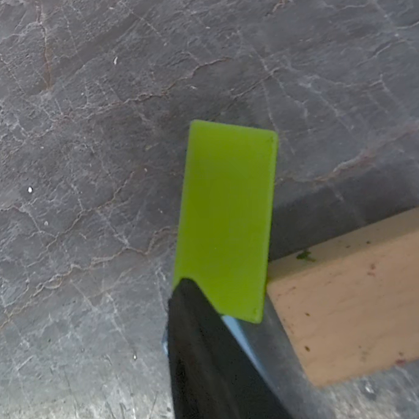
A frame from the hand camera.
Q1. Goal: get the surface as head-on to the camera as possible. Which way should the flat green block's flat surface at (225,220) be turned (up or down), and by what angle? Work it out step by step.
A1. Normal (right, down, forward): (-0.03, 0.05, -1.00)
Result: Turn it 4 degrees up

